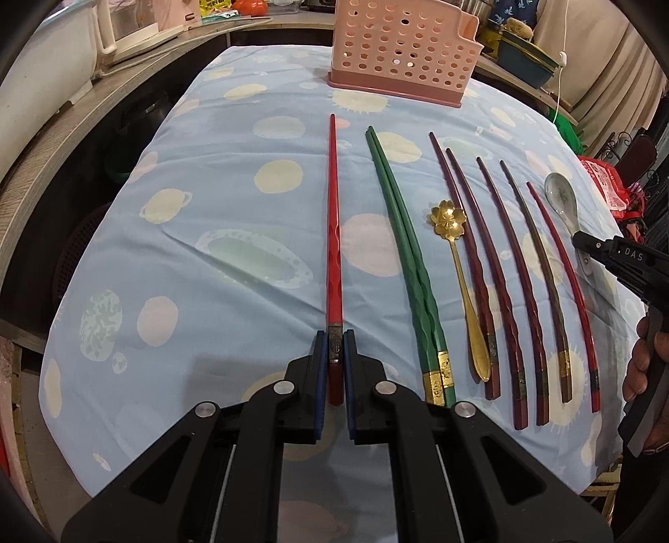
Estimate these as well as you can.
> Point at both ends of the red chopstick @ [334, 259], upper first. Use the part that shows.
[332, 114] and [335, 405]
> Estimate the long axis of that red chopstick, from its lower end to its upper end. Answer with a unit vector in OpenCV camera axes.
(-0.01, -0.88, 0.47)
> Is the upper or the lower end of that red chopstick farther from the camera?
Upper.
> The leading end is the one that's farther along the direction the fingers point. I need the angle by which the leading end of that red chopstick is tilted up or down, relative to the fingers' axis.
47 deg up.
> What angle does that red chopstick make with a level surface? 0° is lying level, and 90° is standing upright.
2 deg.
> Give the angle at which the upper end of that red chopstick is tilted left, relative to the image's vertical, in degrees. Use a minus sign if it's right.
1
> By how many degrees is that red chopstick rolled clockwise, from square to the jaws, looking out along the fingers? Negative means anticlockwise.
-1
